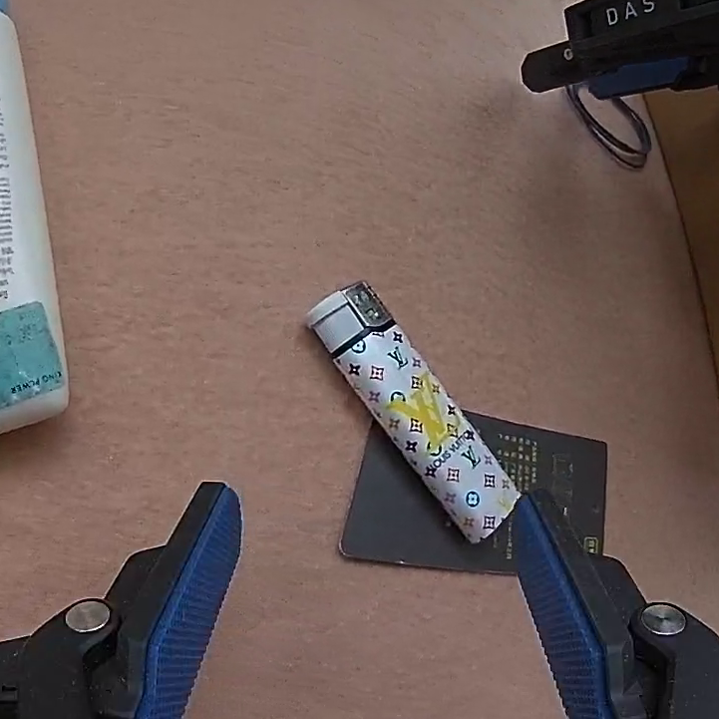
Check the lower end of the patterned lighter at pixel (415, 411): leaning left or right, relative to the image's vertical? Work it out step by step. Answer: Ends: lower (503, 524); upper (328, 296)
Result: right
